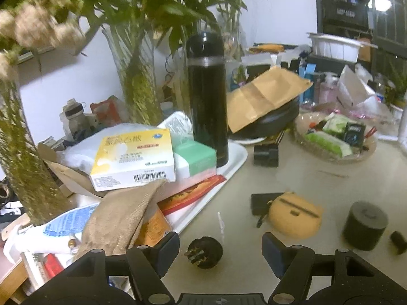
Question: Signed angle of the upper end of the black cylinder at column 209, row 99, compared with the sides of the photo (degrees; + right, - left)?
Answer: -7

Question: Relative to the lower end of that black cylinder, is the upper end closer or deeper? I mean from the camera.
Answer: closer

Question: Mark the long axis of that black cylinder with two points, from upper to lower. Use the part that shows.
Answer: column 201, row 32 and column 217, row 167

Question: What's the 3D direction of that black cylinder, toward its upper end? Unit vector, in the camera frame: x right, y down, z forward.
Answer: x=-0.14, y=-0.88, z=-0.46

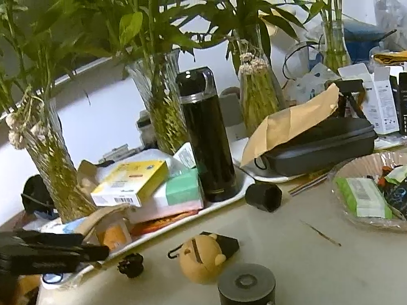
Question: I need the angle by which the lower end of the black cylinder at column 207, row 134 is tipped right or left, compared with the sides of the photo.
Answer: right by 13°

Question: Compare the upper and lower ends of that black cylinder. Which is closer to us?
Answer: upper

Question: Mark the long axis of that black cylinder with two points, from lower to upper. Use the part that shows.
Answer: column 223, row 200 and column 193, row 69

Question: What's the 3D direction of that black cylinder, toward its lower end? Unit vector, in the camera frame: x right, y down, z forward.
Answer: x=0.24, y=0.93, z=0.29

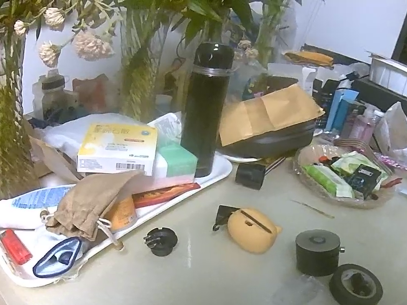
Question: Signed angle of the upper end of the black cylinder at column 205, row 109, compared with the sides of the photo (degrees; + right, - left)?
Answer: 6

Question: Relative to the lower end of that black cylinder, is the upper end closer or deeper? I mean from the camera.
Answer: closer

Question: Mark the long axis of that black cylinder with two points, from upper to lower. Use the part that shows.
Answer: column 213, row 42 and column 199, row 177

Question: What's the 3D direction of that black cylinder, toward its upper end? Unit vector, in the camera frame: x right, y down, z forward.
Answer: x=0.05, y=-0.91, z=-0.40

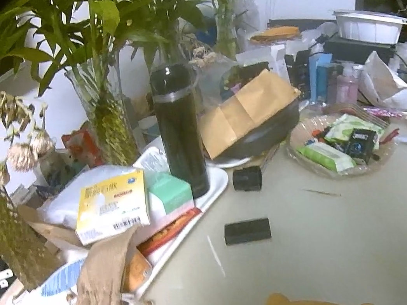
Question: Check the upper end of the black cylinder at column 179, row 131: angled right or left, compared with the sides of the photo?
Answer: left

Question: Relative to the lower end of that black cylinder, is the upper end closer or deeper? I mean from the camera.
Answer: closer

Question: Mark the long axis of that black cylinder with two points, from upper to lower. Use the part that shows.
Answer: column 168, row 64 and column 195, row 198

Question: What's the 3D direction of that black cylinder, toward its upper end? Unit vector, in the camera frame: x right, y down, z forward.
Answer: x=-0.19, y=-0.89, z=-0.42

